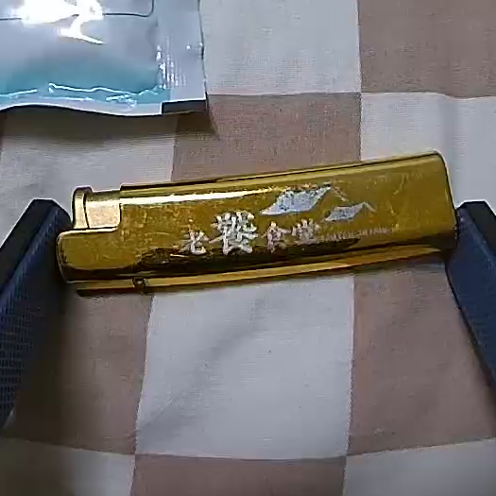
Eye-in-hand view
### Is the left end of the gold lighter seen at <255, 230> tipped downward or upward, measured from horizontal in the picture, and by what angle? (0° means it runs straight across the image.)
Downward by 7°.

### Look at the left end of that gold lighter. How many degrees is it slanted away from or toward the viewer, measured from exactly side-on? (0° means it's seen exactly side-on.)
0°.

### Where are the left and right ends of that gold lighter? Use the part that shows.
<56, 248> and <451, 199>

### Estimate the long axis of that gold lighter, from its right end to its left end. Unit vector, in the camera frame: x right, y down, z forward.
x=-0.99, y=0.12, z=0.01

